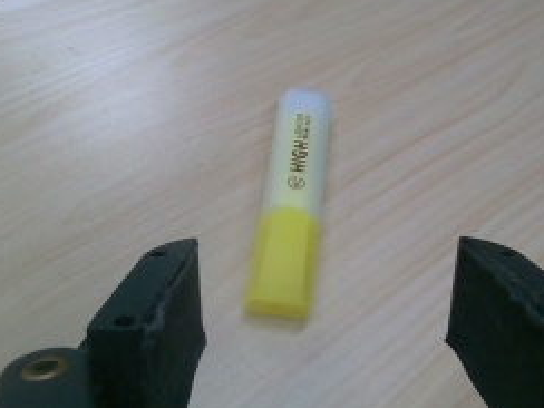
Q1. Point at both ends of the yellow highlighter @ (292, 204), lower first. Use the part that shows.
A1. (278, 315) and (306, 90)

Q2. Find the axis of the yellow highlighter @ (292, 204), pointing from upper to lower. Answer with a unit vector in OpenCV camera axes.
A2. (-0.12, 0.76, -0.63)

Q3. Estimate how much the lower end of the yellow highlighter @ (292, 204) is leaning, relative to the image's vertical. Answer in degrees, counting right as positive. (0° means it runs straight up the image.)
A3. -7

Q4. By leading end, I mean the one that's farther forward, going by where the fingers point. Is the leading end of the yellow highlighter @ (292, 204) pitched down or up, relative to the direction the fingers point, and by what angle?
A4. 36° up.

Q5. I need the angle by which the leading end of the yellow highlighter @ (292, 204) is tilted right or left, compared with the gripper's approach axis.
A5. 7° right.

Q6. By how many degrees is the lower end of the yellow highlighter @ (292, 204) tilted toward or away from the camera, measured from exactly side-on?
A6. 42° toward.

